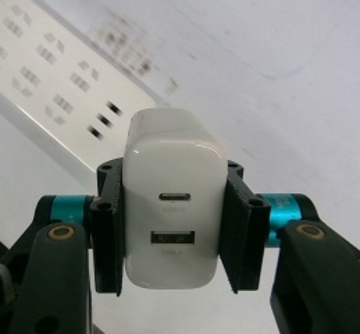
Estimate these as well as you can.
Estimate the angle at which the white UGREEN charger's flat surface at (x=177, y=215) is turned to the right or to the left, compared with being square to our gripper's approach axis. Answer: 0°.
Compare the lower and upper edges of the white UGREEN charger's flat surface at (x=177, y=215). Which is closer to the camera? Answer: Upper.
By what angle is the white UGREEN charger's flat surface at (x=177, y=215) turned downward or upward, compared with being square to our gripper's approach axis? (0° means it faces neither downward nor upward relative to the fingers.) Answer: 0°.
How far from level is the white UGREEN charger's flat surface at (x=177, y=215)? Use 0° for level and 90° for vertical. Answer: 17°.
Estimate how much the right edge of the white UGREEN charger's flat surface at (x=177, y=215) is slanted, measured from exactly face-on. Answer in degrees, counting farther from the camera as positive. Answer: 8
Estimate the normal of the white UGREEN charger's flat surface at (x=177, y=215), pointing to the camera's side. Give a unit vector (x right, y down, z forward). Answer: (0.13, 0.30, -0.94)
